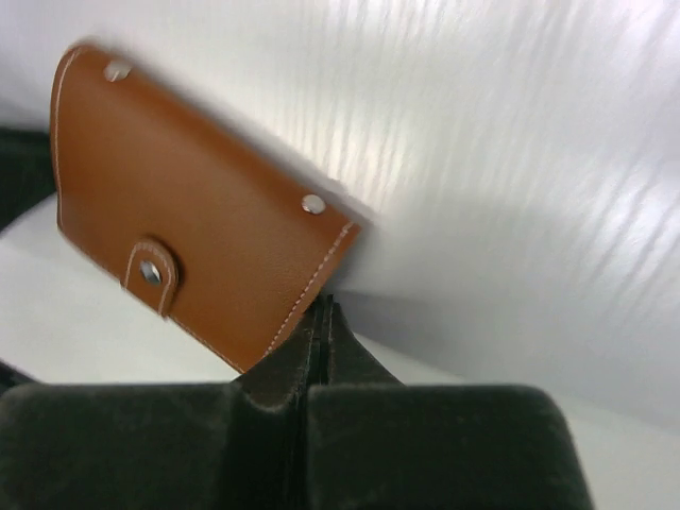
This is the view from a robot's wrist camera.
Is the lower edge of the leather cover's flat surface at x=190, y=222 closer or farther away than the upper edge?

Farther away.

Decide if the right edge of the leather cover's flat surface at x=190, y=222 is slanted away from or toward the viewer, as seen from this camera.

Toward.

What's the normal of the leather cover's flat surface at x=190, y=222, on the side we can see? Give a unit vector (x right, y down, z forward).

(-0.36, 0.38, -0.85)

